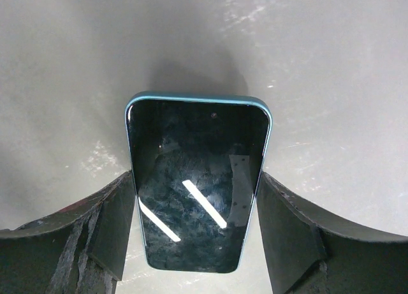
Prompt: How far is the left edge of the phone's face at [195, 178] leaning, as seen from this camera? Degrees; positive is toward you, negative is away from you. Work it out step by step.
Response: Normal (right, down, forward): [-0.03, 0.53, -0.85]
Result: -4

